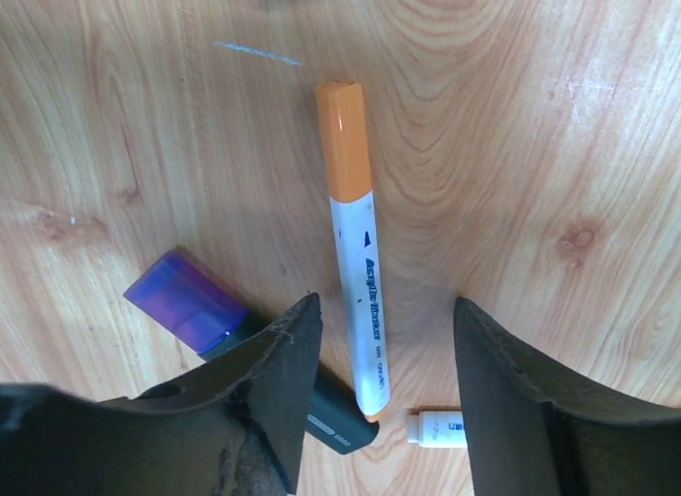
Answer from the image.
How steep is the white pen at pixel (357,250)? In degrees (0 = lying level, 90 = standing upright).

0°

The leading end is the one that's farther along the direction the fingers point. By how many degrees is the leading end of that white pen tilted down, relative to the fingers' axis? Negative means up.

-69

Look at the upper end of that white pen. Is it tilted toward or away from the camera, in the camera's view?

Toward

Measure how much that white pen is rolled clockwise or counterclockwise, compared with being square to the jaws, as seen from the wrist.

Counterclockwise by 5°

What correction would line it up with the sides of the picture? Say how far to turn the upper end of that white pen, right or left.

Turn it right by 7°

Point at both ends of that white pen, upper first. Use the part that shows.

(336,81) and (378,418)

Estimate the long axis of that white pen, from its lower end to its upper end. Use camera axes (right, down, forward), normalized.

[-0.13, -0.86, -0.49]

